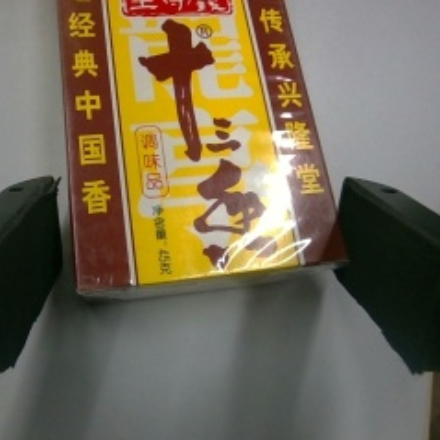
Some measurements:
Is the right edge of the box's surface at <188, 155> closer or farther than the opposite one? farther
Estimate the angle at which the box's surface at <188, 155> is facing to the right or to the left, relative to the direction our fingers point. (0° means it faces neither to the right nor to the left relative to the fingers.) 8 degrees to the right
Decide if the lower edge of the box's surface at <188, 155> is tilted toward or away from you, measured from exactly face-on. toward me
